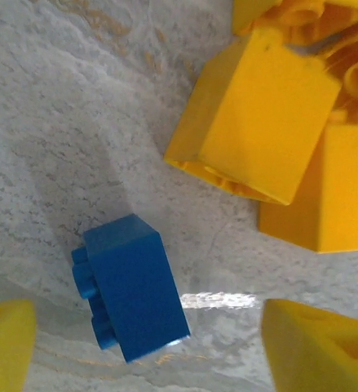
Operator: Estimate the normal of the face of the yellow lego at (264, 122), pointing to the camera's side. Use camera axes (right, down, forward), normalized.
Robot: x=0.31, y=0.10, z=-0.95
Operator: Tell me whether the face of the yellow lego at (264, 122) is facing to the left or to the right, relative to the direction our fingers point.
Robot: To the right.
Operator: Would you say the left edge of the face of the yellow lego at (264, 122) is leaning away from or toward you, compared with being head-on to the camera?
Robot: Toward me.
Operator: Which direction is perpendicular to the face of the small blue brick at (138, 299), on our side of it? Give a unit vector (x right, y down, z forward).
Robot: x=0.30, y=0.04, z=-0.95
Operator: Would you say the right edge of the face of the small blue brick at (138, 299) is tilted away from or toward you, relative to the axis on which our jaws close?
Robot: Away from me.
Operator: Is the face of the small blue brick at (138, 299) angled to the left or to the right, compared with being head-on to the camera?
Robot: To the right.
